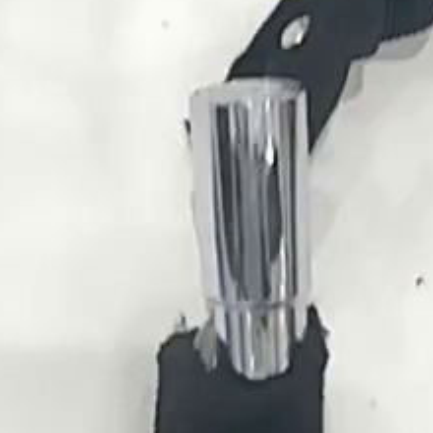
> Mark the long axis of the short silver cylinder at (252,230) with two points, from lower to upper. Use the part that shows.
(255,380) and (248,77)
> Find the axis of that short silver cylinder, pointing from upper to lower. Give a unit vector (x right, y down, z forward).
x=0.03, y=0.99, z=0.15
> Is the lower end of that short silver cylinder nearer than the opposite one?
no
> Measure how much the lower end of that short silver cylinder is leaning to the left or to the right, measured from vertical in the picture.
1° right
